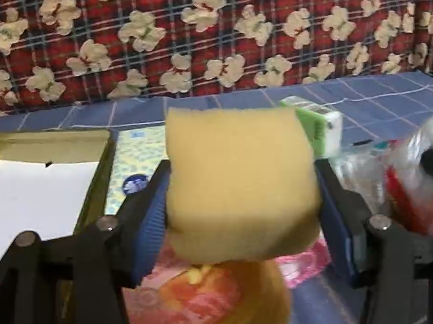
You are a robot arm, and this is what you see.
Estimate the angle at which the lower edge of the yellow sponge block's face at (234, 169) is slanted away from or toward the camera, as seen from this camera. 32 deg toward.
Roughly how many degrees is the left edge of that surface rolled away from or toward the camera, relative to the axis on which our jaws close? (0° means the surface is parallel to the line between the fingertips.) 3 deg toward.
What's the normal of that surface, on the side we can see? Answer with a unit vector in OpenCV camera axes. x=0.00, y=-0.55, z=-0.83
